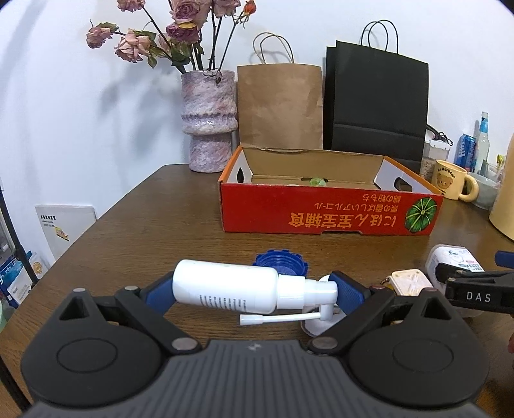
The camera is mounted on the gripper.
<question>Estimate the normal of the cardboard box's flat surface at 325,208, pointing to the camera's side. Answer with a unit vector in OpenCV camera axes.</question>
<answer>[-0.04, 0.49, -0.87]</answer>
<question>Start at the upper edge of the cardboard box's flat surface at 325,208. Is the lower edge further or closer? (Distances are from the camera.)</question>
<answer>further</answer>
